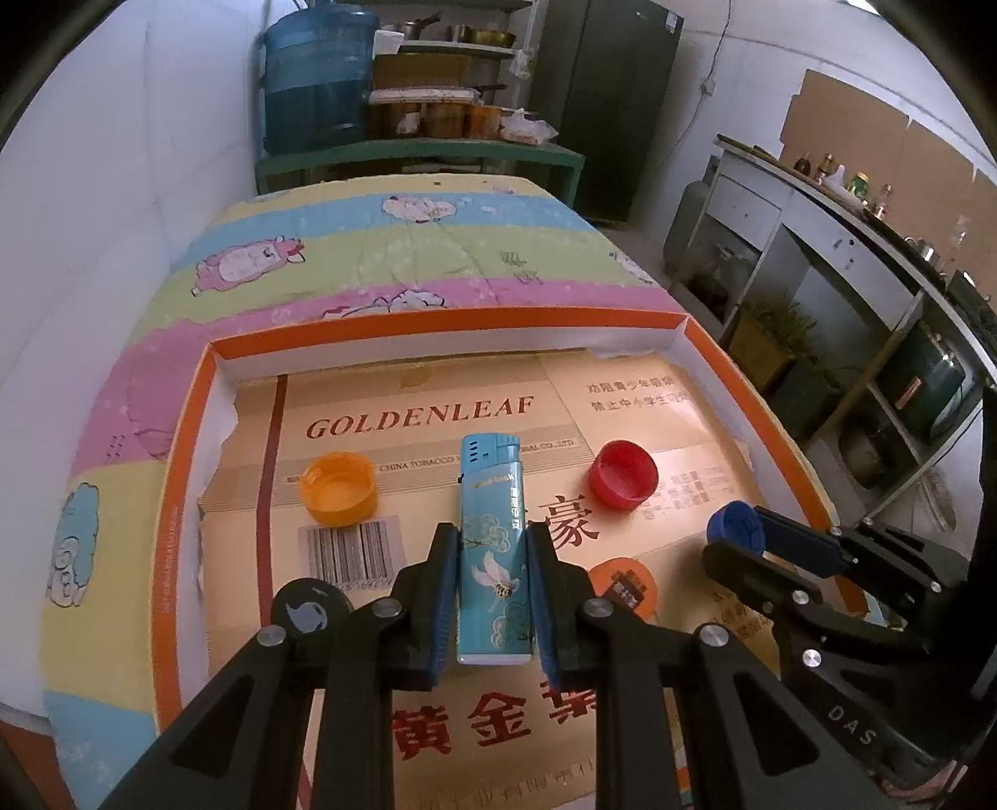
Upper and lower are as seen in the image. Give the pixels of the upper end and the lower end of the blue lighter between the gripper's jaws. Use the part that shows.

[487, 432] and [498, 665]

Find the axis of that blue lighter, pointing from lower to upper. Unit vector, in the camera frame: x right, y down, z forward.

[-0.05, -0.77, 0.63]

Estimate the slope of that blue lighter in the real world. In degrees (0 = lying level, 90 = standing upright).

3°.

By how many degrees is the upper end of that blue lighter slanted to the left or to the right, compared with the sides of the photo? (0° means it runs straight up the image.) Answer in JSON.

{"direction": "left", "degrees": 3}

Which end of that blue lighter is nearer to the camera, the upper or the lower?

Lower.

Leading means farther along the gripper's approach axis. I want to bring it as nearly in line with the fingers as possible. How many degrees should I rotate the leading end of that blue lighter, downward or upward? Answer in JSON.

{"turn": "down", "degrees": 40}

